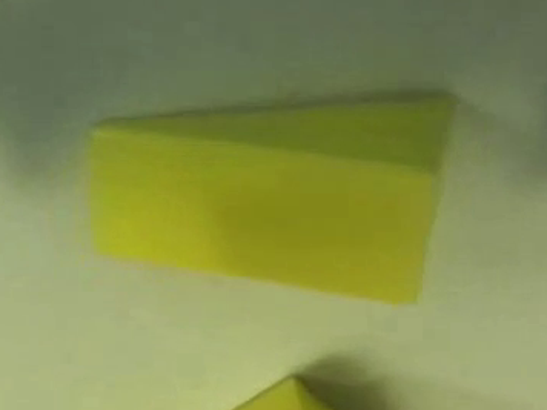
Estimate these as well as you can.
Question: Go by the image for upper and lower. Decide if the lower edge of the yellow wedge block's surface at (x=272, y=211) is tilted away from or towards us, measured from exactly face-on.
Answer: away from us

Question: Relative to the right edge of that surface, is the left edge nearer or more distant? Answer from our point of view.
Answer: more distant

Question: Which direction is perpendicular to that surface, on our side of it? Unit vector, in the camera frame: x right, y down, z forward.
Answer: [-0.19, 0.55, -0.81]

